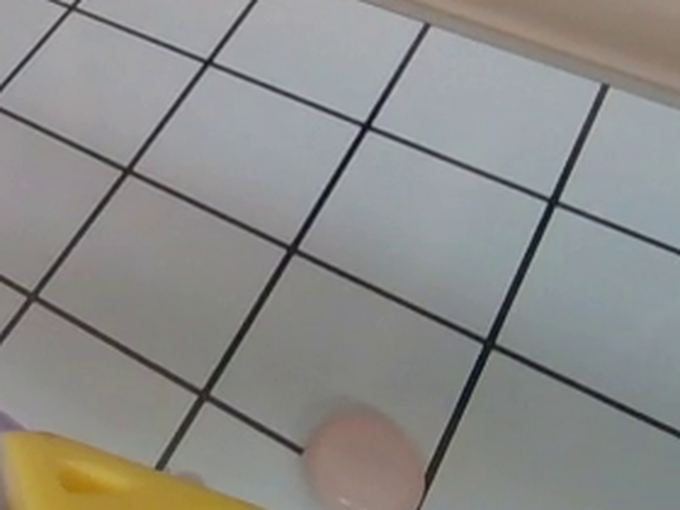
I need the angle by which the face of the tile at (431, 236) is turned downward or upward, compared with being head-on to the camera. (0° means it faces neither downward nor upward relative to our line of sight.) Upward by 35 deg.
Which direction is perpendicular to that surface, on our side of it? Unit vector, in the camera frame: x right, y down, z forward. [0.20, -0.54, -0.82]
